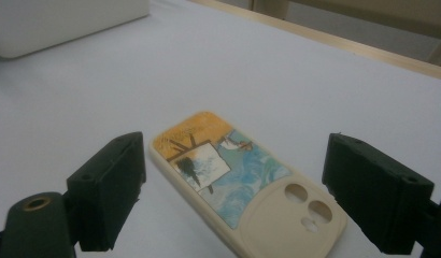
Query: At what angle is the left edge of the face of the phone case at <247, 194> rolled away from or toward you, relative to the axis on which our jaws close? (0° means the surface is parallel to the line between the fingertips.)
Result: 0 deg.
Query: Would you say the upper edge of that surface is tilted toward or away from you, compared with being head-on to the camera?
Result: Away from me.
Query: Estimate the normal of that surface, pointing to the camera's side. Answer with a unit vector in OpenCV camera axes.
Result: [0.04, -0.64, -0.77]
